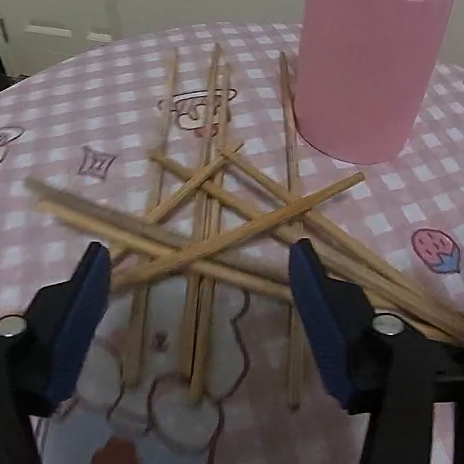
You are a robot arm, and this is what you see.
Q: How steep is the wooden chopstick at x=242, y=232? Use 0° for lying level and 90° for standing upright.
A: 8°.
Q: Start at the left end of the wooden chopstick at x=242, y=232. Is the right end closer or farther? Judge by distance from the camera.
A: Farther.
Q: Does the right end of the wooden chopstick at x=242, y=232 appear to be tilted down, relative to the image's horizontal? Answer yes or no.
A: No.
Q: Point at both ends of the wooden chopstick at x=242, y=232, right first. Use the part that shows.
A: x=363, y=175 and x=119, y=283
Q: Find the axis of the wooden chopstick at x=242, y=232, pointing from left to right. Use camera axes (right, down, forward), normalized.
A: [0.91, -0.40, 0.12]
